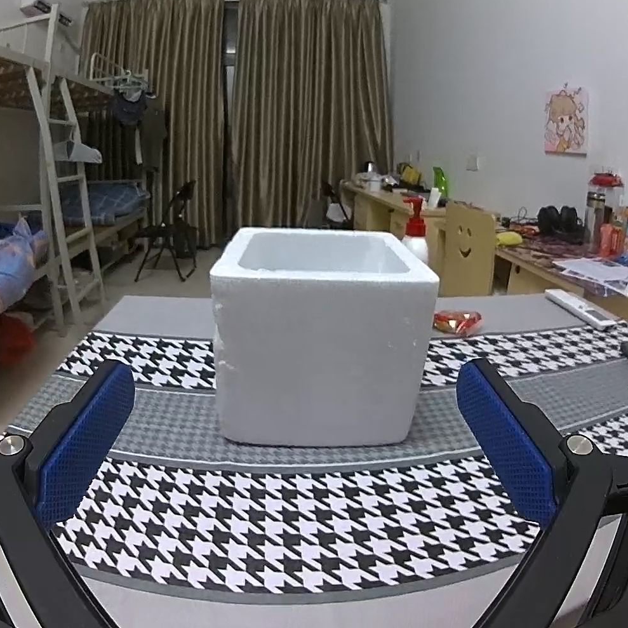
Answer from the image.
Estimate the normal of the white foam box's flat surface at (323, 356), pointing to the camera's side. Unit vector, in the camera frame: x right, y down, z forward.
(0.03, 0.40, -0.92)
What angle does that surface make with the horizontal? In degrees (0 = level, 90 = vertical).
89 degrees
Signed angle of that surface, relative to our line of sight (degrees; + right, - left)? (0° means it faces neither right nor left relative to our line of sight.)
3
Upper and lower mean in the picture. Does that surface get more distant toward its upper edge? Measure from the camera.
no
